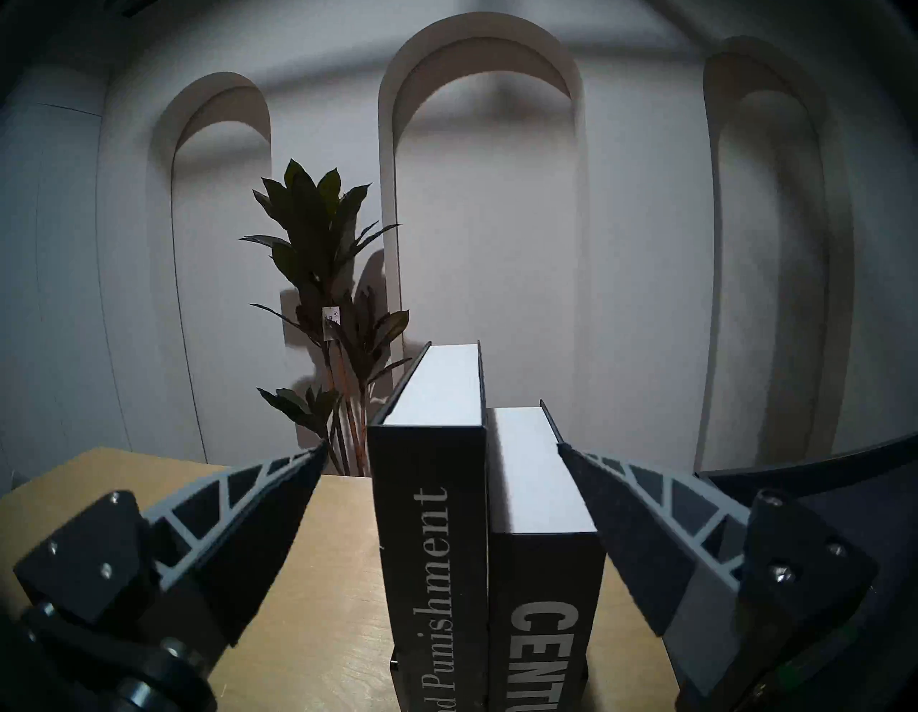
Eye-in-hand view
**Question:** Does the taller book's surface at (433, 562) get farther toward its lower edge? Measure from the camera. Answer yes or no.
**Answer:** yes

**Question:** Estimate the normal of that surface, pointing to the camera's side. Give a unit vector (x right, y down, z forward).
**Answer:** (-0.06, 0.21, -0.98)

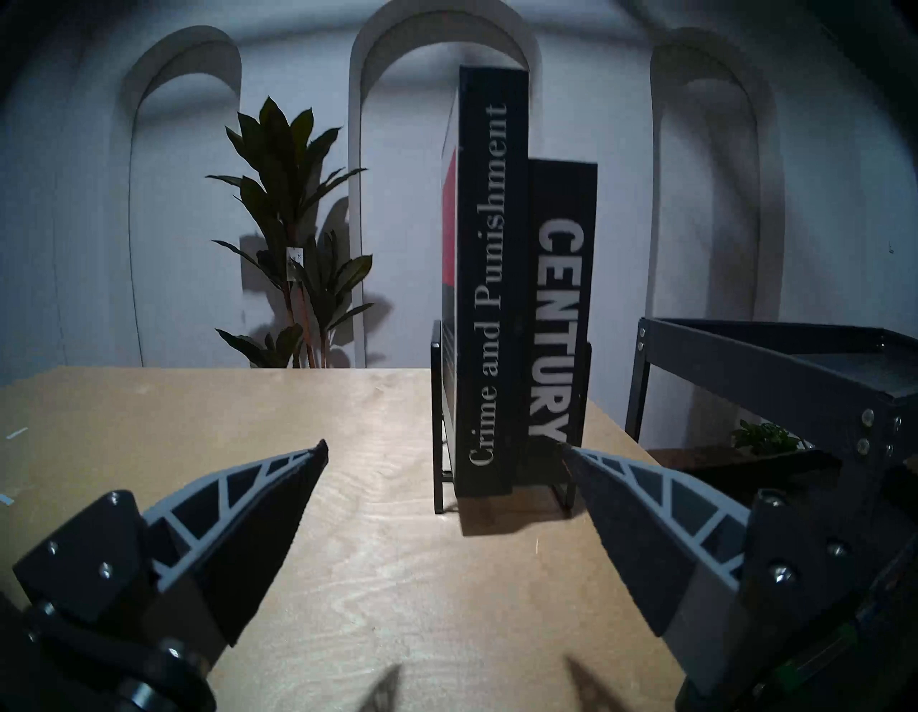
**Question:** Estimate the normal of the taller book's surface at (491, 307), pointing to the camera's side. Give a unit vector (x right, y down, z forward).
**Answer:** (0.10, 0.23, -0.97)

